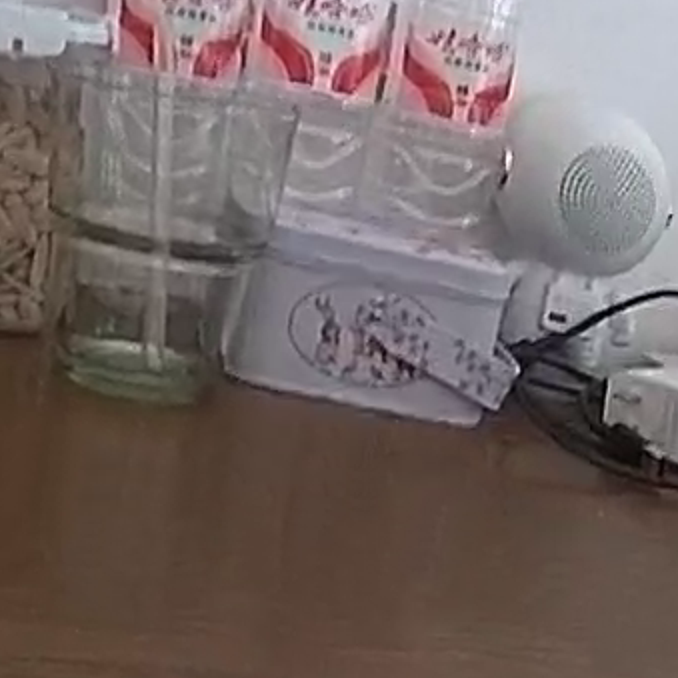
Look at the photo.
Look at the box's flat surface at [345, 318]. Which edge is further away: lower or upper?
Lower.
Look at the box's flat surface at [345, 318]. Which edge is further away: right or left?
Right.
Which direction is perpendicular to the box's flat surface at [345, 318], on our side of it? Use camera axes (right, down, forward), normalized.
x=0.22, y=0.18, z=-0.96
